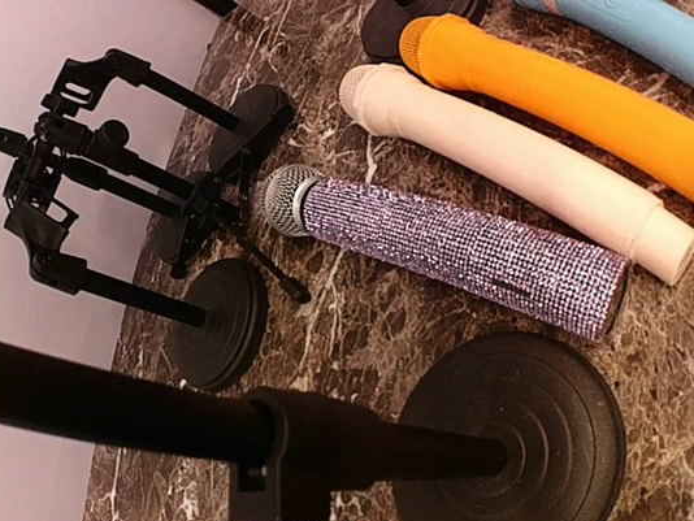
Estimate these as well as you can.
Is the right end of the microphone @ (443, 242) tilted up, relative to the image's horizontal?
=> nope
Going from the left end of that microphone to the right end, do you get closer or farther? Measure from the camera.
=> closer
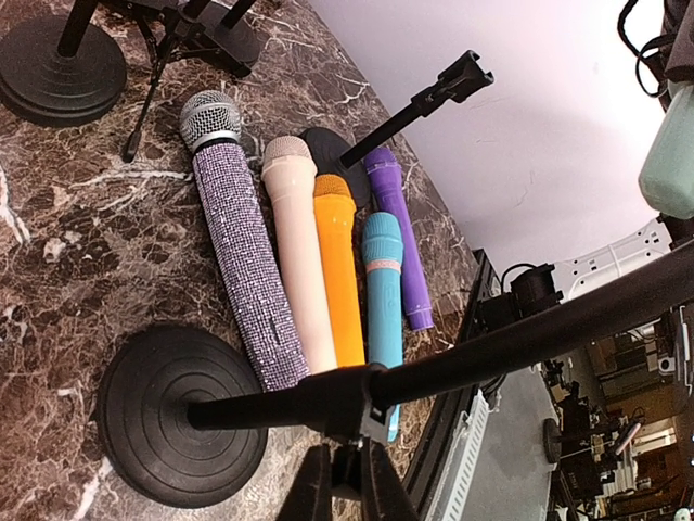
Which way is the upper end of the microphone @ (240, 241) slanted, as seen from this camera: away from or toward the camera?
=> away
